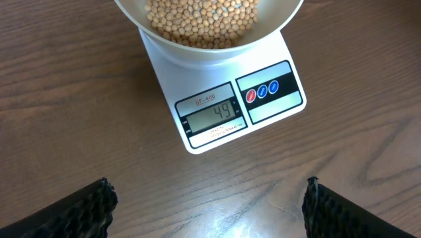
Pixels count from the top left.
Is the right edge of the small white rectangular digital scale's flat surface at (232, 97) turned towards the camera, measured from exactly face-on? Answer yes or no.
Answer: no
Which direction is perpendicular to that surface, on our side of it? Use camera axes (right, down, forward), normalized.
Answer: (0.11, 0.00, -0.99)
